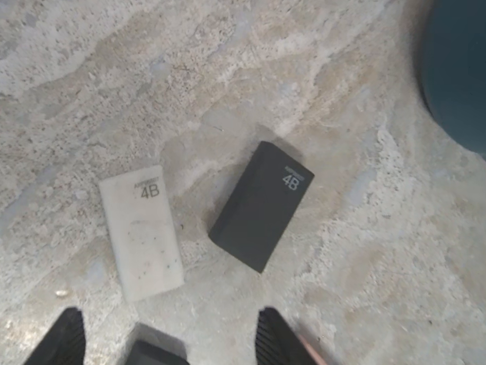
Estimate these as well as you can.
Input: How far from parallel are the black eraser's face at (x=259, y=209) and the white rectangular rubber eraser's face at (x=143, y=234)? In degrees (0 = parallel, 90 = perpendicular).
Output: 1 degree
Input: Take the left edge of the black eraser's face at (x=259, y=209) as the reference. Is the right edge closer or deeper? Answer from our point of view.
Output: Deeper
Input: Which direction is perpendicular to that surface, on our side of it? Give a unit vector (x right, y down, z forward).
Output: [0.36, 0.18, -0.91]
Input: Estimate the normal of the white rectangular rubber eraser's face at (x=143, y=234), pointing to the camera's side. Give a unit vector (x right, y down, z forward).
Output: [0.37, 0.18, -0.91]
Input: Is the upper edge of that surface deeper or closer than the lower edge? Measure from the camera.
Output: Closer
